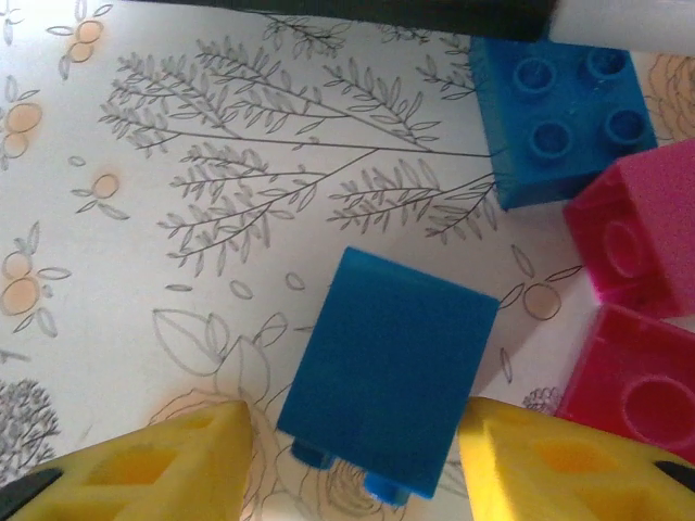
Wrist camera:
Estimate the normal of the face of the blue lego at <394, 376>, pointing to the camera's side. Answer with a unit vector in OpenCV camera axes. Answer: (-0.13, -0.20, -0.97)
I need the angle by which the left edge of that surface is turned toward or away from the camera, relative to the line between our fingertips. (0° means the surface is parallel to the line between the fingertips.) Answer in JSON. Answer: {"direction": "away", "degrees": 7}
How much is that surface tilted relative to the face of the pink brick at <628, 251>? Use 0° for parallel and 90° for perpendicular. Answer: 88°.
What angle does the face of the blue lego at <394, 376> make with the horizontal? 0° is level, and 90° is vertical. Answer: 1°.
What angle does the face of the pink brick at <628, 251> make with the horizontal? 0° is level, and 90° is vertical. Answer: 87°.
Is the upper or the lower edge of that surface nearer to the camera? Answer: The upper edge.
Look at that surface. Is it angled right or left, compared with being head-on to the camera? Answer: Left.
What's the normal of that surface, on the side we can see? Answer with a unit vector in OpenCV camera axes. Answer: (-0.95, 0.32, 0.02)
